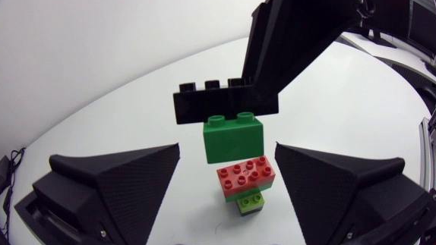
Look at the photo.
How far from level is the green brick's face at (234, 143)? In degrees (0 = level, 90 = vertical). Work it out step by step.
Normal (right, down, forward): x=0.03, y=0.27, z=-0.96
Up: x=-0.10, y=-0.72, z=-0.69
Result: 62°.
